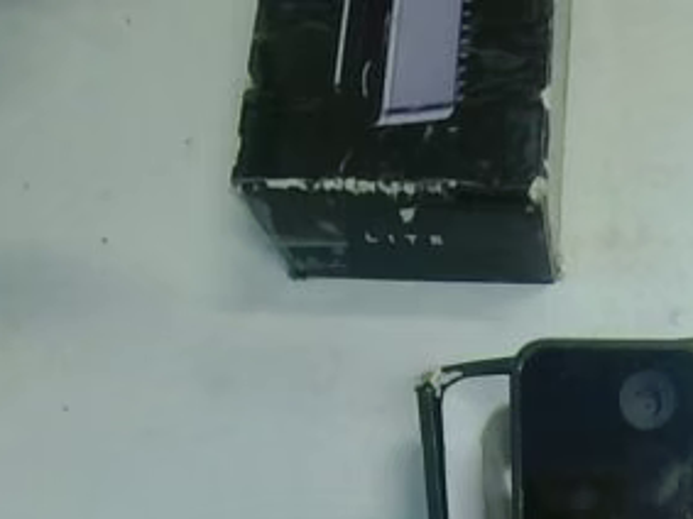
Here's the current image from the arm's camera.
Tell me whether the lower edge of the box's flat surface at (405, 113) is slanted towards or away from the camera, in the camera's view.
towards
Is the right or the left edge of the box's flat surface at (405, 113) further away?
left
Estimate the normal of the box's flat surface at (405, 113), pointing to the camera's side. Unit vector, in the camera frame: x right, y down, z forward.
x=-0.31, y=-0.54, z=-0.79
